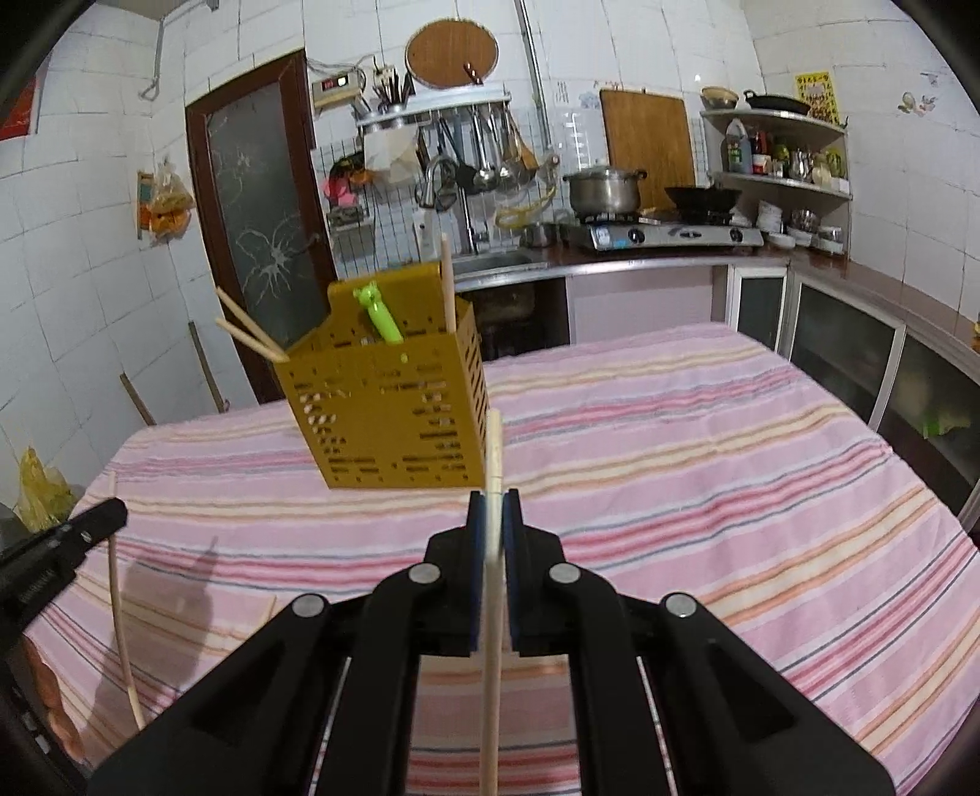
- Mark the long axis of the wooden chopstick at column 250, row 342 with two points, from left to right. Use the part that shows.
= column 215, row 319 and column 286, row 364
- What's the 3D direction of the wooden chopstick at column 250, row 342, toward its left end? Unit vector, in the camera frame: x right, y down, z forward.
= x=-0.61, y=-0.46, z=-0.65
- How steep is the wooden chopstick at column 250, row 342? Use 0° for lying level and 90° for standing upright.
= 55 degrees
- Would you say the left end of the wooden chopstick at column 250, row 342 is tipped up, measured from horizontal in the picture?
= yes
